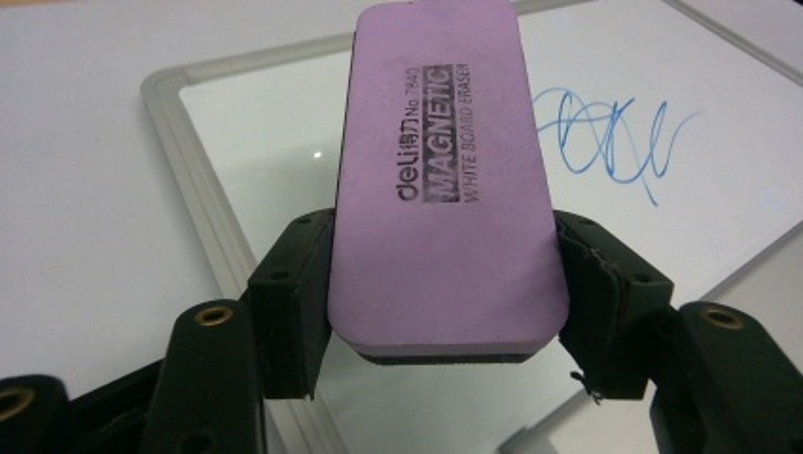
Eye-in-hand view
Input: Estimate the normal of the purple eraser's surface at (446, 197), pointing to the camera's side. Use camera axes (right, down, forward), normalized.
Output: x=-0.04, y=-0.41, z=-0.91
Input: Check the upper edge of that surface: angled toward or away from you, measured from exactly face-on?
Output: away
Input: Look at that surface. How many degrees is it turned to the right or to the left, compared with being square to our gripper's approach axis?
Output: left by 3°
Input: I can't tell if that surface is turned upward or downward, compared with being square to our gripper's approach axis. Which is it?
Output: up
